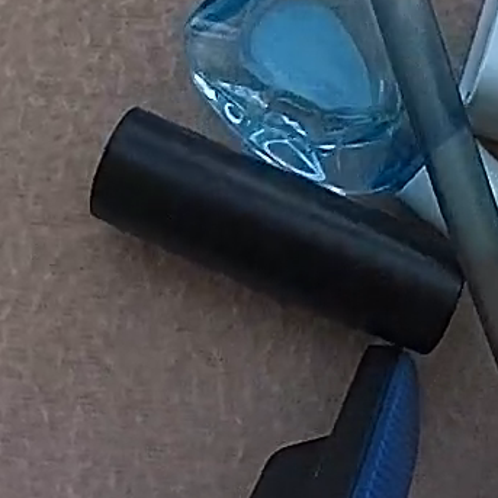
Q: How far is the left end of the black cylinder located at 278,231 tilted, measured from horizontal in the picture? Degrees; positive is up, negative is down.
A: 22
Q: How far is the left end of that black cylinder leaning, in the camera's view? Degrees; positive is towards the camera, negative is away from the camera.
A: -2
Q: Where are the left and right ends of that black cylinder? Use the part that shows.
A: 100,157 and 458,300
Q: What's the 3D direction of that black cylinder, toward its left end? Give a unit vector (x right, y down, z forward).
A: x=-0.93, y=-0.36, z=0.05
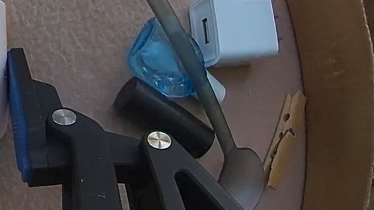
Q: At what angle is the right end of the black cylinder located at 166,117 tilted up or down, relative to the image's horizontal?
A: 32° down
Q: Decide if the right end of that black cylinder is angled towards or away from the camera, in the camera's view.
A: Away
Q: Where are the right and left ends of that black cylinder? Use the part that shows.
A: 212,145 and 120,88
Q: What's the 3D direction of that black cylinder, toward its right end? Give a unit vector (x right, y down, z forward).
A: x=0.76, y=0.49, z=0.42
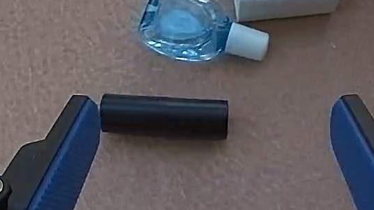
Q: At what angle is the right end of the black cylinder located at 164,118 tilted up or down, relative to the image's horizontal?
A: 4° down
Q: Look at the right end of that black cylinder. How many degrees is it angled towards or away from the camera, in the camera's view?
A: 7° towards
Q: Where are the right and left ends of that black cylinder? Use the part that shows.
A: 229,122 and 99,112
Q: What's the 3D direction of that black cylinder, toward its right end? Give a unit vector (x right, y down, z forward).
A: x=1.00, y=0.06, z=-0.07
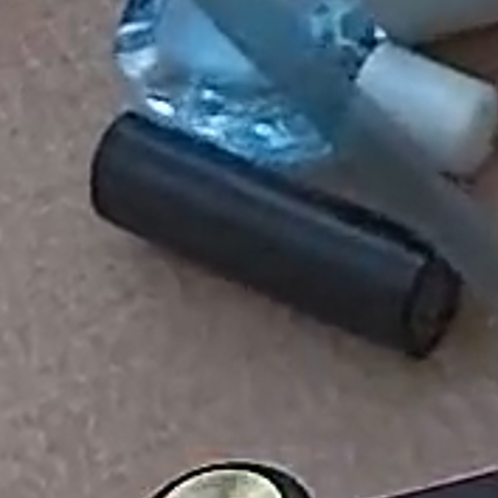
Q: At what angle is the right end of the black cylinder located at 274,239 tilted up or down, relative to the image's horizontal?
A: 24° down
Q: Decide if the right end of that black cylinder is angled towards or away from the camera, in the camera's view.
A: Towards
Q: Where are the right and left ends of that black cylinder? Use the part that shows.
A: 458,317 and 93,154
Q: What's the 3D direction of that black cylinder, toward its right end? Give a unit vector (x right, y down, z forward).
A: x=0.81, y=0.33, z=-0.48
